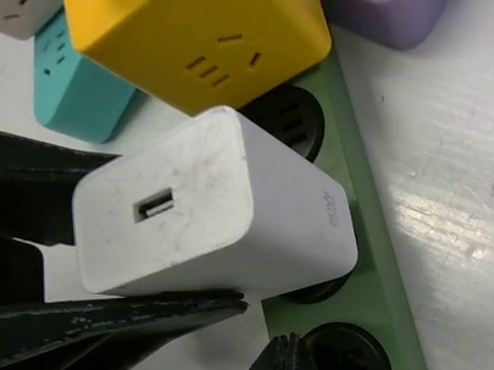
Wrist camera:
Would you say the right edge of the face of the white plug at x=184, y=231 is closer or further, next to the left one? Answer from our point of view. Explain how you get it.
Normal (right, down, forward): (-0.53, -0.25, -0.81)
Result: closer
